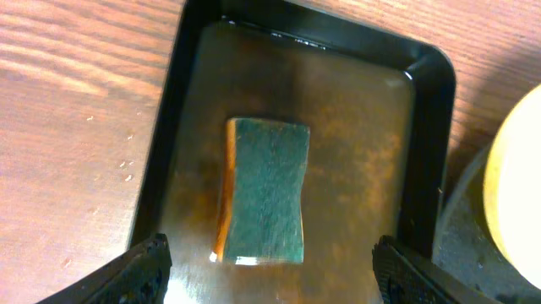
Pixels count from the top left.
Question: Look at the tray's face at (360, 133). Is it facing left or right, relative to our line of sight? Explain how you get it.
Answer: Normal (right, down, forward): [0.18, -0.06, -0.98]
Result: right

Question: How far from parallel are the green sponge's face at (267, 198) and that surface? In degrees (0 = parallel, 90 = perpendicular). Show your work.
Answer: Normal (right, down, forward): [0.15, -0.07, -0.99]
Other normal: [0.18, -0.06, -0.98]
Result: 2 deg

